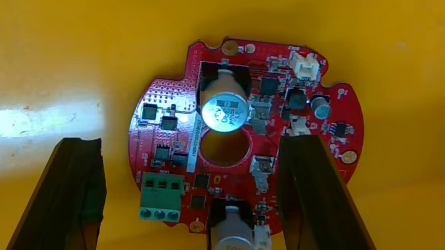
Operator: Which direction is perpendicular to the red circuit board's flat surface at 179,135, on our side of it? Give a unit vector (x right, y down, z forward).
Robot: x=0.09, y=0.62, z=-0.78
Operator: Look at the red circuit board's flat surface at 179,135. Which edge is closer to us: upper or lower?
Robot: the upper edge
